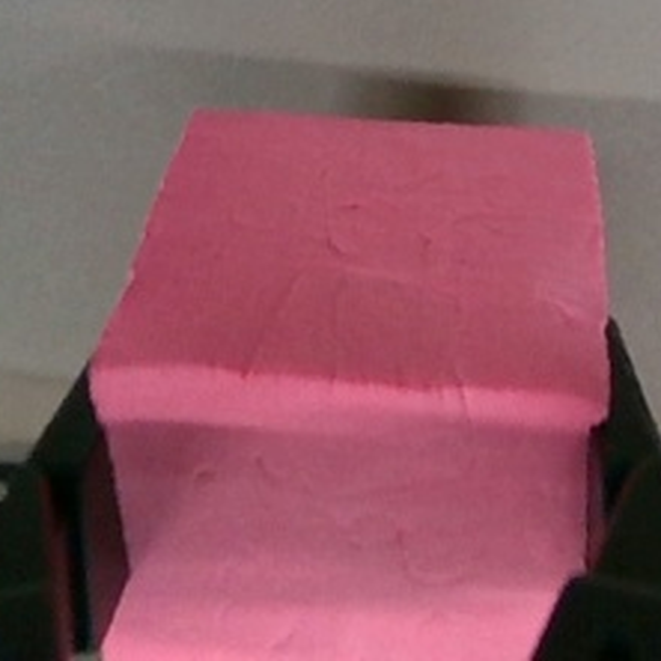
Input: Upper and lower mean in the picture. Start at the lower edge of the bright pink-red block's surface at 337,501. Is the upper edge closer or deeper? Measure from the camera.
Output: Closer.
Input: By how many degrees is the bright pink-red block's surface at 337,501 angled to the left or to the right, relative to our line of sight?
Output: 6 degrees to the left.
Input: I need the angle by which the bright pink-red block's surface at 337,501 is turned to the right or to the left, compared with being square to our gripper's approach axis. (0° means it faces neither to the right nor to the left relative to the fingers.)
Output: 1 degree to the left.
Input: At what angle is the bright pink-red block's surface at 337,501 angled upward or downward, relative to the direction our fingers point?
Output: 10 degrees downward.
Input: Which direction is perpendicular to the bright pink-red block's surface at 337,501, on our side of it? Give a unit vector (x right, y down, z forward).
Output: x=-0.09, y=0.57, z=-0.81
